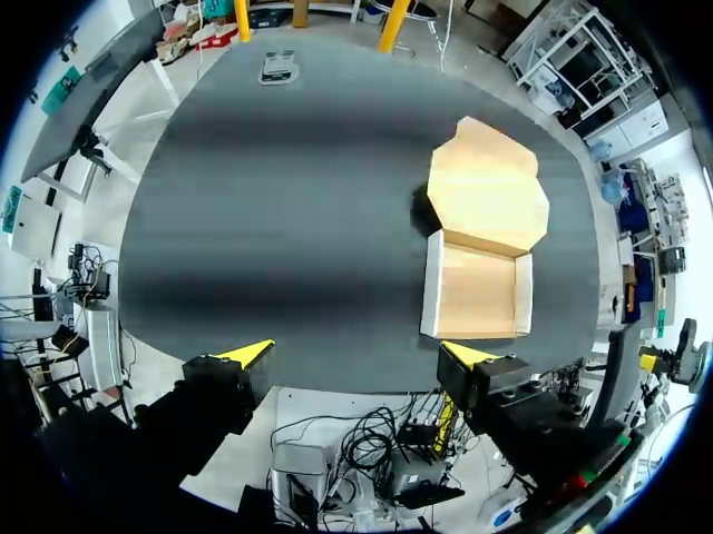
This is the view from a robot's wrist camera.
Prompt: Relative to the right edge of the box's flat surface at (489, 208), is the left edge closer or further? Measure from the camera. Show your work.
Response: Normal (right, down, forward): (0.15, 0.20, -0.97)
Result: closer

